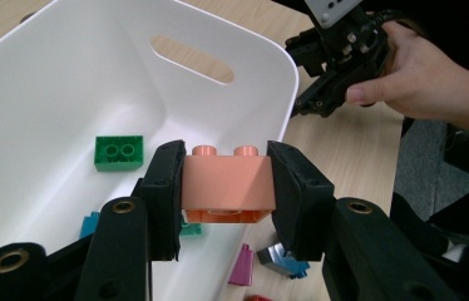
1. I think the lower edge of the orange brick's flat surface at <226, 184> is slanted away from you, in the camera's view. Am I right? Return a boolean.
False
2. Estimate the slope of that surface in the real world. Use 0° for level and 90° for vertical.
11 degrees.
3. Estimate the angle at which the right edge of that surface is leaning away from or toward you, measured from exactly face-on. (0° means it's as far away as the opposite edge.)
Away by 4 degrees.
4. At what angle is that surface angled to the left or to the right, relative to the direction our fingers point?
Left by 1 degree.
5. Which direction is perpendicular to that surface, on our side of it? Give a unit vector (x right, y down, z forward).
[0.10, -0.35, -0.93]
